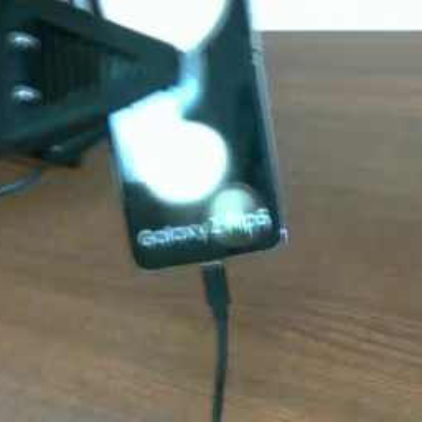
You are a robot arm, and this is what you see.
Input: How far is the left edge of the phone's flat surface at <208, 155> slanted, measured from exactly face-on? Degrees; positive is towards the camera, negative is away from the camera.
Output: -13
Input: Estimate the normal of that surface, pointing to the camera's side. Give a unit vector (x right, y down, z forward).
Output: (-0.23, -0.01, -0.97)
